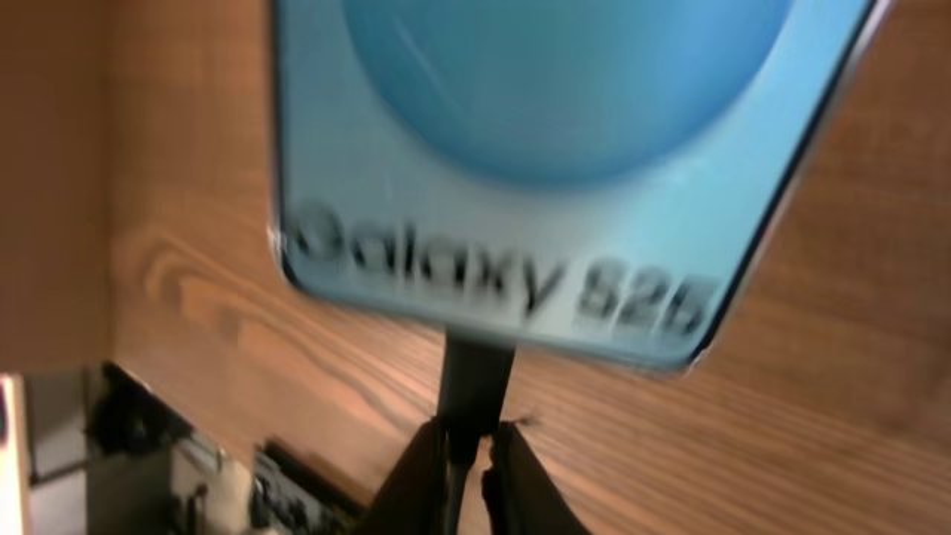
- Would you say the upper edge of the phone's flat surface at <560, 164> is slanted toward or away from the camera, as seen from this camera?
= toward
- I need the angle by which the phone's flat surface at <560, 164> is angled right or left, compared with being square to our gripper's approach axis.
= 7 deg left
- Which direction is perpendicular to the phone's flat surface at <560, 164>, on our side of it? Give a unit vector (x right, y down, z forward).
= (-0.13, 0.41, -0.90)
